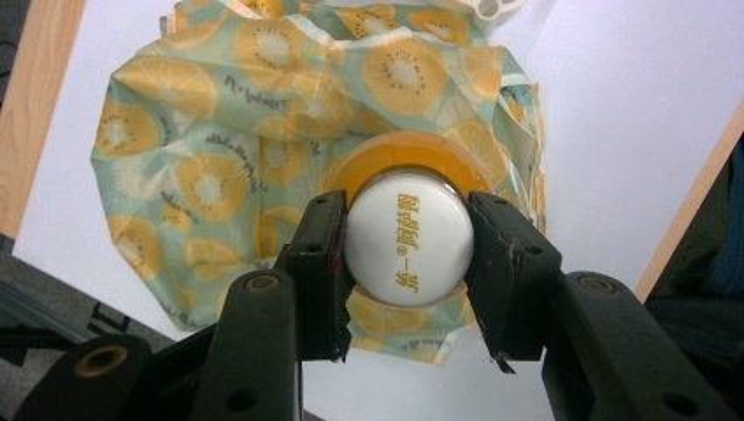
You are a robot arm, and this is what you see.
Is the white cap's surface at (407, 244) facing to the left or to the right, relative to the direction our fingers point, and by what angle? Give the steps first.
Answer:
Normal (right, down, forward): x=-0.11, y=0.14, z=-0.98
Fingers: x=0.00, y=-0.30, z=0.95
Result: 6 deg left.
